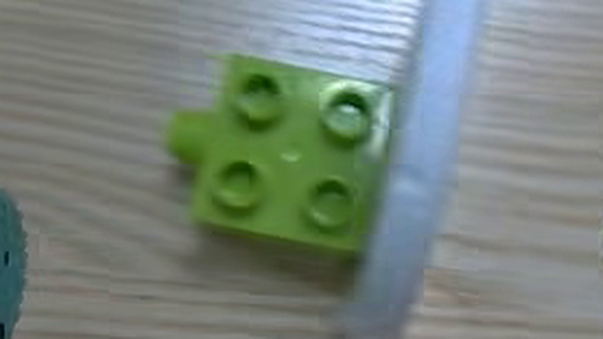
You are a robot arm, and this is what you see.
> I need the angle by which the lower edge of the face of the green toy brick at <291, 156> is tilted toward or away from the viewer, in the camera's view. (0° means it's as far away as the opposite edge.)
Toward by 12°.
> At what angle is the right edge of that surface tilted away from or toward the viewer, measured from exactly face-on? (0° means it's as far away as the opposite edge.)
Toward by 4°.
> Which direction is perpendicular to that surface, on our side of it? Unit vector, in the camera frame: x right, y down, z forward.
(-0.05, -0.20, -0.98)
